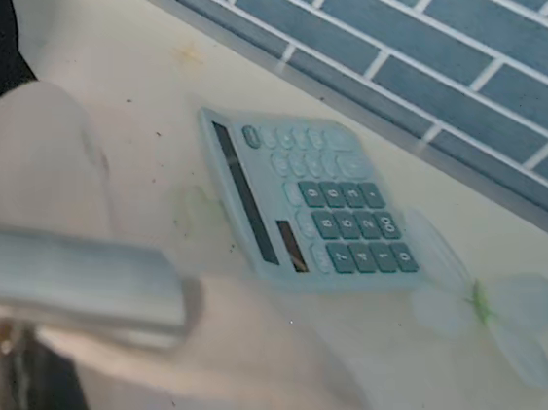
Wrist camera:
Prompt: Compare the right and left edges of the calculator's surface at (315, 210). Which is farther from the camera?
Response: the right edge

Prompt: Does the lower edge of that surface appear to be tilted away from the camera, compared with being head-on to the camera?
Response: no

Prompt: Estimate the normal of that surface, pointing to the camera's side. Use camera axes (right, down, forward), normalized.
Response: [0.52, -0.47, -0.72]

